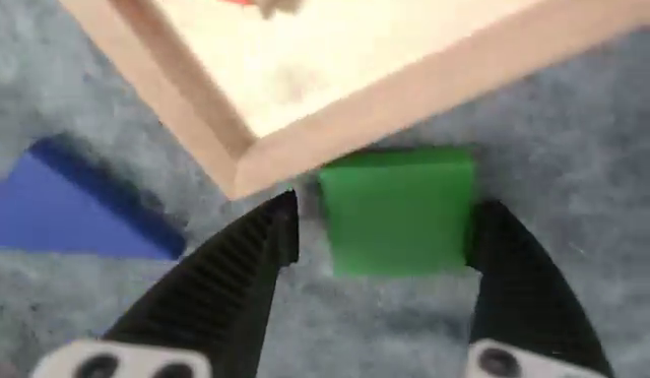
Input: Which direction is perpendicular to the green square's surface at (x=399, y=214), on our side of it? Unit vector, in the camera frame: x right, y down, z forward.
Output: (-0.09, 0.61, -0.79)
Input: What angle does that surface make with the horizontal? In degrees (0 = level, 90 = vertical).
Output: 1 degree
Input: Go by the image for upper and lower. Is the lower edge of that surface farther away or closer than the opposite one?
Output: Farther away
